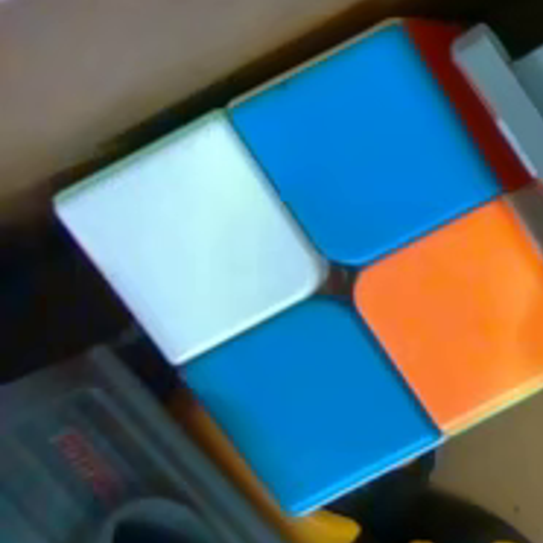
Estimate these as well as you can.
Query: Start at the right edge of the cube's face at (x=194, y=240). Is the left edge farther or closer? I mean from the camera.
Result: Farther.
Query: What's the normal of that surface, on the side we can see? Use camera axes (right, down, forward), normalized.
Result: (-0.53, 0.20, -0.82)
